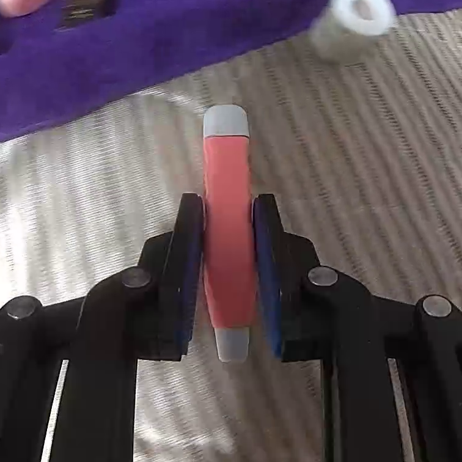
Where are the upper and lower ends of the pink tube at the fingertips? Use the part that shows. (225, 105) and (232, 361)
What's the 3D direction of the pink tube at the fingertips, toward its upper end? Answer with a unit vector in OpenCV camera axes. x=-0.03, y=-0.99, z=0.13
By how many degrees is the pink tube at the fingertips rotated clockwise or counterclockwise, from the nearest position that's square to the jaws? 2 degrees counterclockwise
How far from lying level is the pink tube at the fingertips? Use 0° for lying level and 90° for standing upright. 4 degrees
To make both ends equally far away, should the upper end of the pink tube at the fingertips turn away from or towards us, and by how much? Turn it 8 degrees towards us
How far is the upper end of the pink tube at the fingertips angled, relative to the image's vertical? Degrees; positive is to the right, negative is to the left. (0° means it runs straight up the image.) -2
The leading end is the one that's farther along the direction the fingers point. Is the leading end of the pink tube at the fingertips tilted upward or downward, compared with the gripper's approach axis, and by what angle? 49 degrees upward
